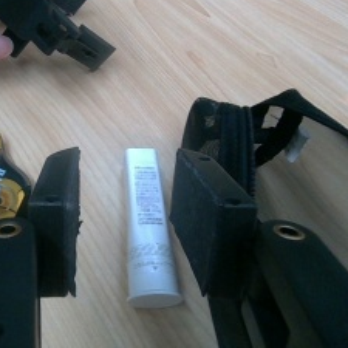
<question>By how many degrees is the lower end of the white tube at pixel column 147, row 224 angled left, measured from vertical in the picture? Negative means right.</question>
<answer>-5</answer>
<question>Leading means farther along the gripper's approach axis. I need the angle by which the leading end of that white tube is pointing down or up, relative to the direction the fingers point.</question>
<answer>up by 35°</answer>
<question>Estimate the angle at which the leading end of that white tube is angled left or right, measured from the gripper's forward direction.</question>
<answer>right by 1°</answer>
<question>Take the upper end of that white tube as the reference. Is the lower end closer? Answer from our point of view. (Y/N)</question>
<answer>Y</answer>
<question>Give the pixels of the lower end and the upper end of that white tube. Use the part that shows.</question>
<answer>column 154, row 307 and column 141, row 147</answer>
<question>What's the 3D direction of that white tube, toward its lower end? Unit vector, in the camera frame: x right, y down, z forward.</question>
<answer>x=0.12, y=0.82, z=-0.56</answer>
